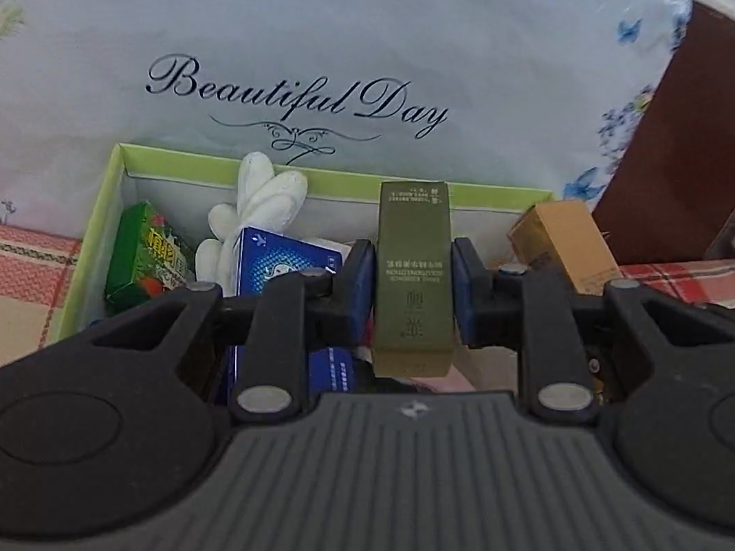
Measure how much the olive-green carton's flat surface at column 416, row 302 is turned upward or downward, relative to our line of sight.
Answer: Up by 27 deg
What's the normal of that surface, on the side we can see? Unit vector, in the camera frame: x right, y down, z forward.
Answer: [-0.05, -0.50, -0.87]
